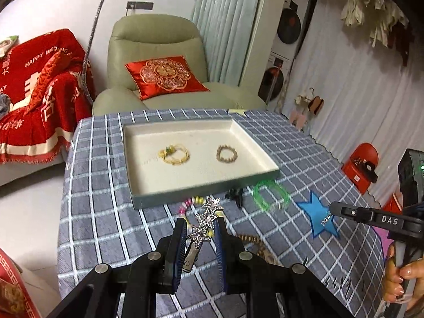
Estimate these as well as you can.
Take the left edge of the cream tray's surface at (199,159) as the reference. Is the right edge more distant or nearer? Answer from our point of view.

More distant

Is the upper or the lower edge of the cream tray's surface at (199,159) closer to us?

The lower edge

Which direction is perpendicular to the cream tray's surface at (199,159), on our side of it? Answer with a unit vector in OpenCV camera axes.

(0.22, -0.77, -0.60)

